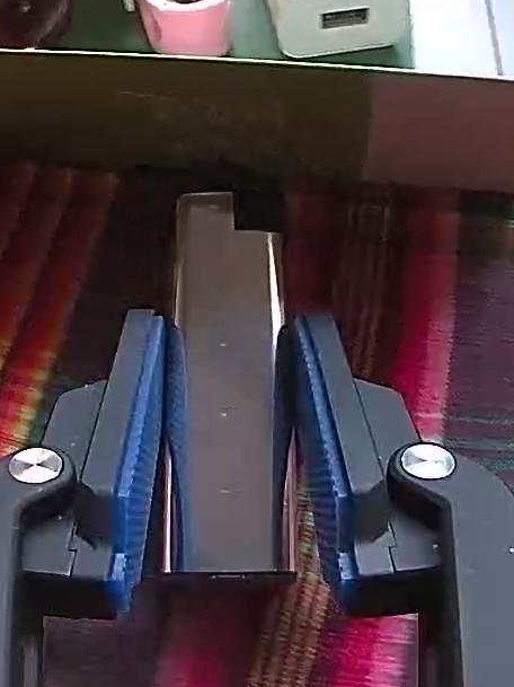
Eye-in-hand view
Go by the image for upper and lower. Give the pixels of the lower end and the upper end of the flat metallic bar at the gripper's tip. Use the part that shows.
(231,579) and (223,192)

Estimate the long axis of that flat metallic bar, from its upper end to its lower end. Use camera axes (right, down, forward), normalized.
[0.04, 0.91, -0.42]

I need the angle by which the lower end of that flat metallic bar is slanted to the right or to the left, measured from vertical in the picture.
Right by 1 degree

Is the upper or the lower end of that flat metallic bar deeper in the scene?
Upper

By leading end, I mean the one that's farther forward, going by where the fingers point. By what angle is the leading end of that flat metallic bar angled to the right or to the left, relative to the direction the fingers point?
Left by 1 degree

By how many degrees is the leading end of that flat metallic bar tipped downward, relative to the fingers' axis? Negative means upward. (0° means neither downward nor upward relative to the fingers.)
-35

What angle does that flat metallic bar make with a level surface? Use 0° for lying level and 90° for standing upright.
2 degrees

